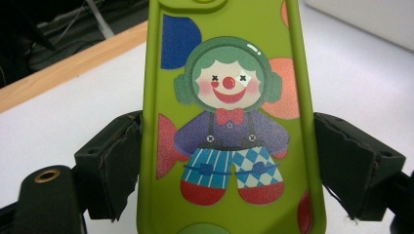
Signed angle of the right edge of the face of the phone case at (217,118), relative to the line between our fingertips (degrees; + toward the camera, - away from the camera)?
-1
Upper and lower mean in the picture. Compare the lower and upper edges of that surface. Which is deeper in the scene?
upper
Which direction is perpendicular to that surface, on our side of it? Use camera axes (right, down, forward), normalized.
(0.01, -0.22, -0.97)
